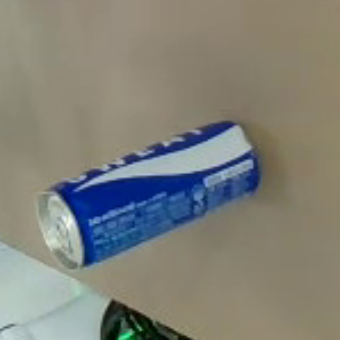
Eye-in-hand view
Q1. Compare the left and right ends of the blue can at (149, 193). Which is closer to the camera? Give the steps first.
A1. Ends: right (251, 144); left (46, 241)
Axis, left to right (right, down, forward): [0.79, -0.37, 0.49]
Result: Left.

